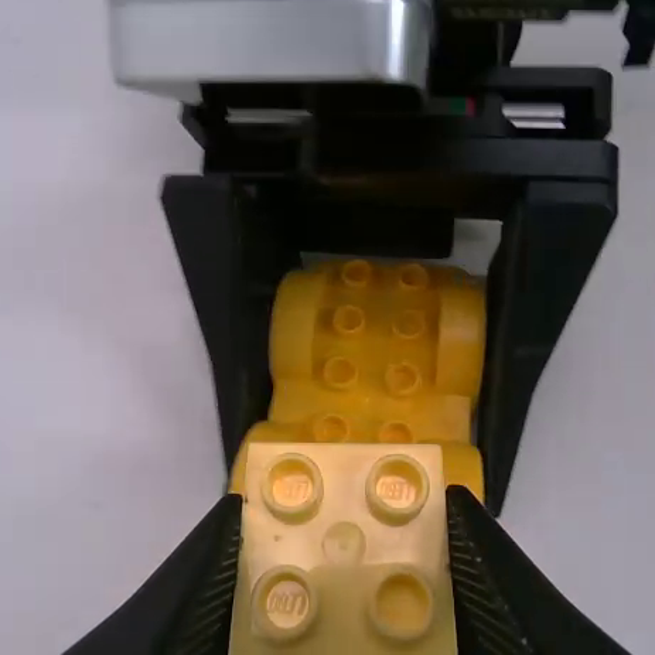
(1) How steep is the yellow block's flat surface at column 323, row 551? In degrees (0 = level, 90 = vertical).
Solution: 3 degrees.
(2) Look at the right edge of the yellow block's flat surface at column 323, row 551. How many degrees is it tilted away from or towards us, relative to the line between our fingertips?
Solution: 3 degrees towards.
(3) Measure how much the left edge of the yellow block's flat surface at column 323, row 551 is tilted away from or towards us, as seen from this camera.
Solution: 6 degrees away.
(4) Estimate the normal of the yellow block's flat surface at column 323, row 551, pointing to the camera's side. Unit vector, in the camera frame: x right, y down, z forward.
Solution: [-0.09, -0.49, -0.87]
